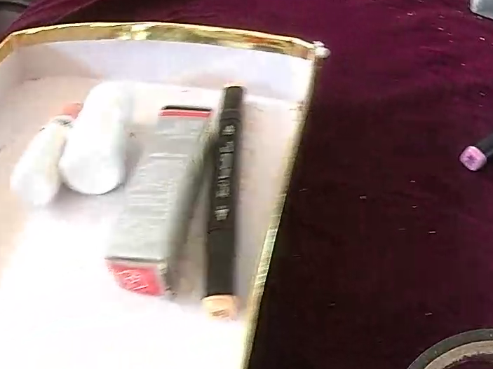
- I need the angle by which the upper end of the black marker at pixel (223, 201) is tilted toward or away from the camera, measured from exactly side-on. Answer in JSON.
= {"direction": "away", "degrees": 39}
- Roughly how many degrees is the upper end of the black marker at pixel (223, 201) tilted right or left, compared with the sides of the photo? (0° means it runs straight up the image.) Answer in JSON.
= {"direction": "right", "degrees": 4}
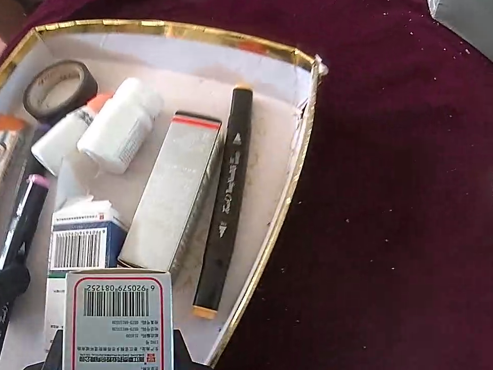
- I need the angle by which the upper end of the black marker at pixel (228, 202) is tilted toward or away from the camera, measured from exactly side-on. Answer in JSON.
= {"direction": "away", "degrees": 22}
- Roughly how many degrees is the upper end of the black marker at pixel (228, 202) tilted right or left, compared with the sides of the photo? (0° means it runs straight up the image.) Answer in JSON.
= {"direction": "right", "degrees": 10}
